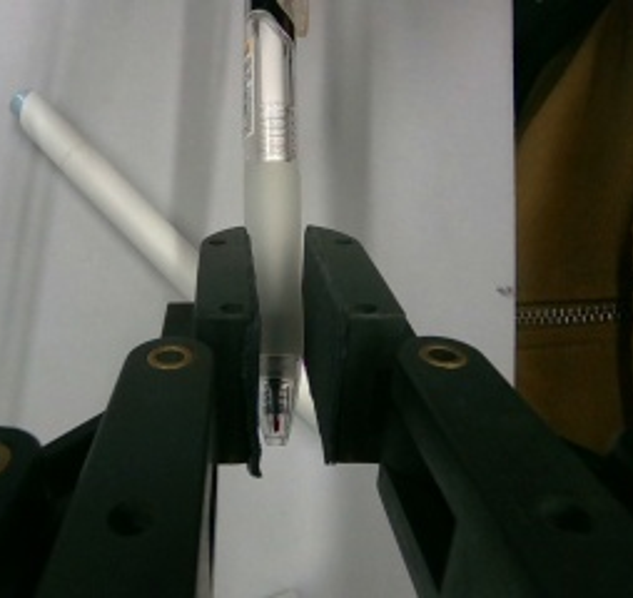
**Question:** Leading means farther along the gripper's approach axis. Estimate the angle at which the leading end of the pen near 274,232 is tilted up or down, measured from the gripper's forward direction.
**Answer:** 66 degrees up

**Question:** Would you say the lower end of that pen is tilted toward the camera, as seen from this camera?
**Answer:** Yep

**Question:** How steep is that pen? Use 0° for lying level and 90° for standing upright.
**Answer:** 5 degrees

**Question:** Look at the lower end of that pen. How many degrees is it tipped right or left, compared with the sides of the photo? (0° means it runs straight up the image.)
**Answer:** 4 degrees right

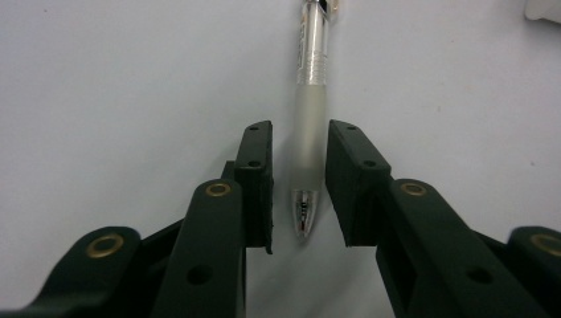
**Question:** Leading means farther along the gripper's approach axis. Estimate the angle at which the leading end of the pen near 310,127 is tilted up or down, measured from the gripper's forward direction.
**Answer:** 62 degrees up

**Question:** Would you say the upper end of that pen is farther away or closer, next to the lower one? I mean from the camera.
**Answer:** Farther away

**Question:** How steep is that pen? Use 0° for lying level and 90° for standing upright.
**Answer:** 1 degree

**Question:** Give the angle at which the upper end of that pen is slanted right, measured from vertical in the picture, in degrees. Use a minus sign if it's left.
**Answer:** 3

